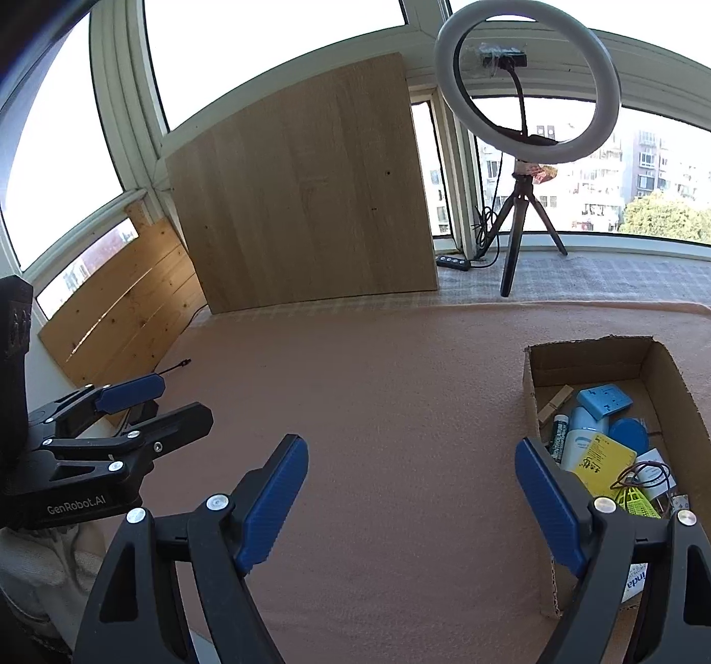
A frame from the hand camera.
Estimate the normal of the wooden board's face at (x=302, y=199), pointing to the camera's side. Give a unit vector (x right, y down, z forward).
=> x=-0.33, y=0.51, z=-0.79
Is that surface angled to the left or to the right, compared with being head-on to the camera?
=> left
